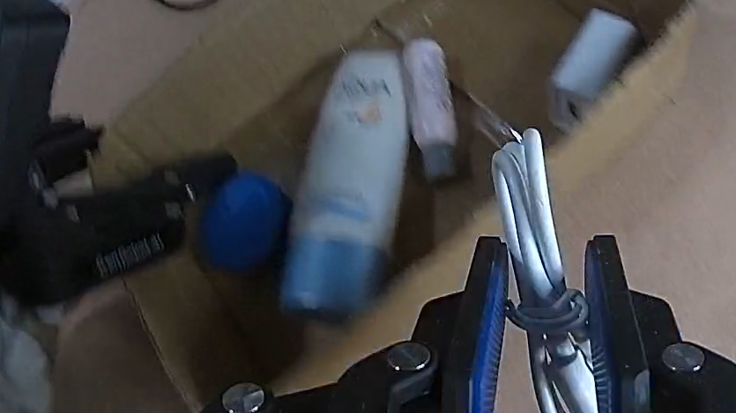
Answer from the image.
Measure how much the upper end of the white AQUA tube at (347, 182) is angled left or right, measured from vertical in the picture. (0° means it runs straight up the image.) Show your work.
Ends: upper (373, 47); lower (330, 319)
Result: 9 degrees right
